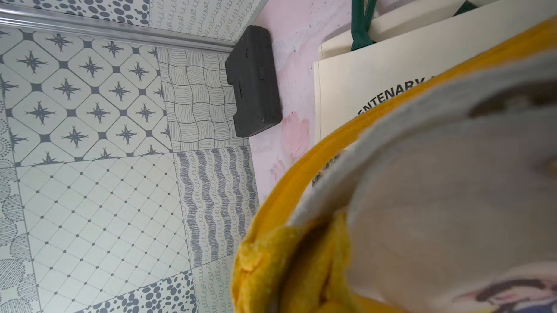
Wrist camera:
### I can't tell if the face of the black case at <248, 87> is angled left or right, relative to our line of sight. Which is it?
left

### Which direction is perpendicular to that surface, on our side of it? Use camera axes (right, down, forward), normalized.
[-0.80, 0.12, -0.59]

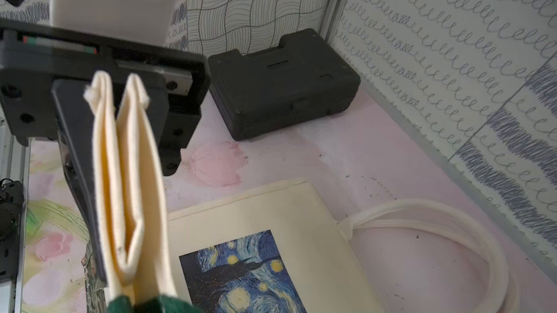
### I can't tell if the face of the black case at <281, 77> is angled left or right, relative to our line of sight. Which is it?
right

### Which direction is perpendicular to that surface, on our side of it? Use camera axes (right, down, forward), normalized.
[0.17, -0.69, -0.70]

